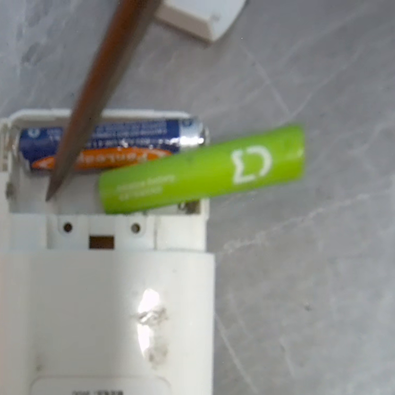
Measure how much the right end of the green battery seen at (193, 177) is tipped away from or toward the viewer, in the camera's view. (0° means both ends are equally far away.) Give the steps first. Ends: right (304, 158); left (99, 193)
Axis, left to right (right, down, forward): [0.99, -0.11, 0.09]
Result: 5 deg away
